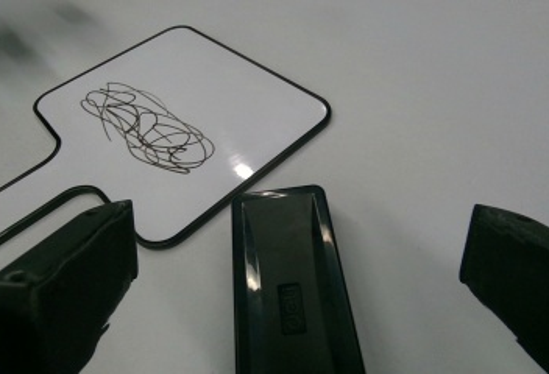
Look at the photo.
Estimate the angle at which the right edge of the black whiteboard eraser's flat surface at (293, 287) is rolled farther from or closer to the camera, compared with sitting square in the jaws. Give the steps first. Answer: Normal (right, down, forward): [-0.06, -0.58, -0.81]
Line between the fingertips: [1.00, 0.01, 0.04]
Result: 6° closer.
